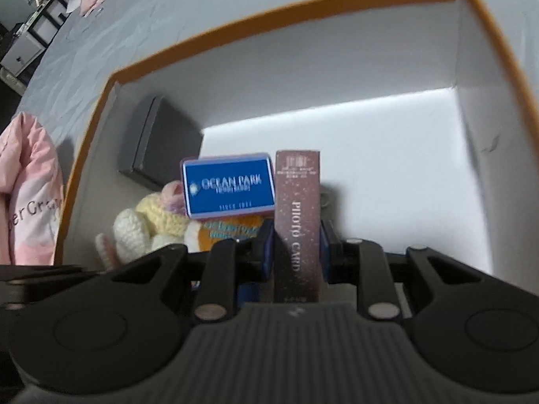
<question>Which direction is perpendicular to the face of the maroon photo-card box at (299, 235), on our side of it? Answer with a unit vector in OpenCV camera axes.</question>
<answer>x=-0.08, y=-0.13, z=-0.99</answer>
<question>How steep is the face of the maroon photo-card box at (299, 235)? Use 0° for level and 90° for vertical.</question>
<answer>20°</answer>
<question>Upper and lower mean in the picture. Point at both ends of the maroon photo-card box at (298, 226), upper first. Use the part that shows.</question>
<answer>(297, 150) and (299, 302)</answer>
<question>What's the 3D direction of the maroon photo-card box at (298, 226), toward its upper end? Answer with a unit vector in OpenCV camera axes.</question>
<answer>x=0.00, y=-0.99, z=0.14</answer>
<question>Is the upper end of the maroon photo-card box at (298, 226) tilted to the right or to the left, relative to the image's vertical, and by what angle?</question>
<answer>1° to the left</answer>
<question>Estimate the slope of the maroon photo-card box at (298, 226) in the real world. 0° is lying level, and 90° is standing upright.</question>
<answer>10°</answer>
